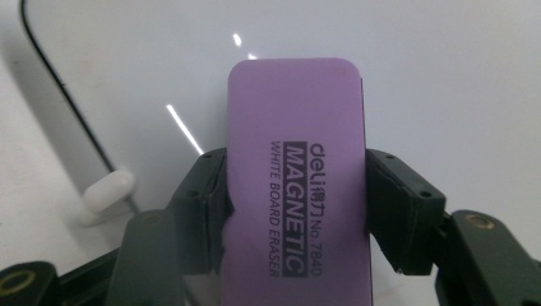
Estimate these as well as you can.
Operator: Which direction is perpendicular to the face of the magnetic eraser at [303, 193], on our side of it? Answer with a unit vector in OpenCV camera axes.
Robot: (-0.02, -0.11, -0.99)
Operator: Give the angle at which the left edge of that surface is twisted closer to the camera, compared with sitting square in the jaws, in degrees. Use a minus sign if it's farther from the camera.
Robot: -2
